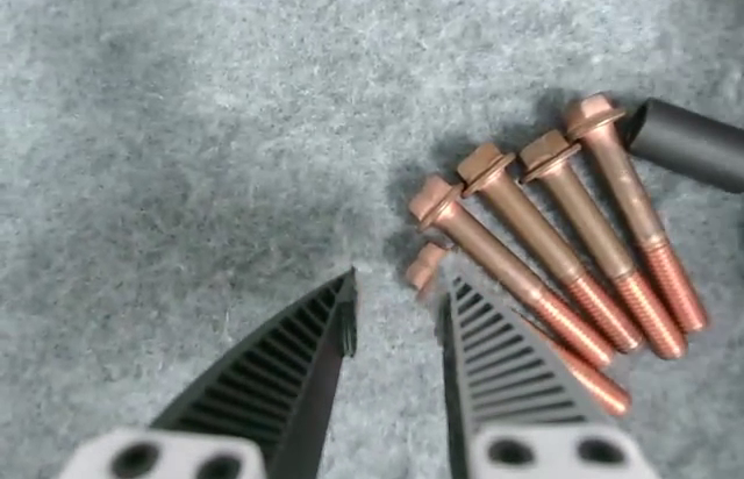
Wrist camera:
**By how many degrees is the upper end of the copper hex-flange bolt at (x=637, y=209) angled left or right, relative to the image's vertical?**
27° left

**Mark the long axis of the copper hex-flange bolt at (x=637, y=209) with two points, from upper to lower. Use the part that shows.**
(x=581, y=98) and (x=698, y=330)

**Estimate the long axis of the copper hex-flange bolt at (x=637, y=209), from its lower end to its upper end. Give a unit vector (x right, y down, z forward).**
[-0.41, -0.91, 0.05]

